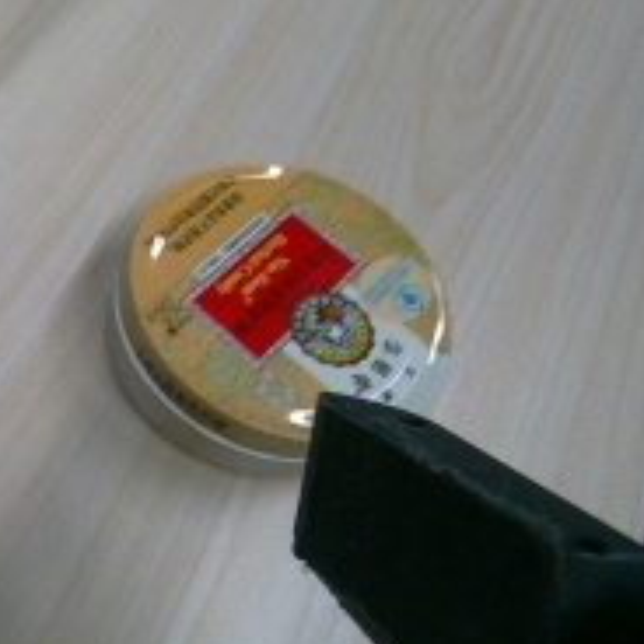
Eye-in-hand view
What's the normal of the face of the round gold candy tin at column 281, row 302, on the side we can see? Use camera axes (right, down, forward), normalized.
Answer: [0.44, -0.48, -0.76]
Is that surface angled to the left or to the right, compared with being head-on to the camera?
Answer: to the right
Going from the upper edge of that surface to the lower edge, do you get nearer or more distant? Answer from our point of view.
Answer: nearer
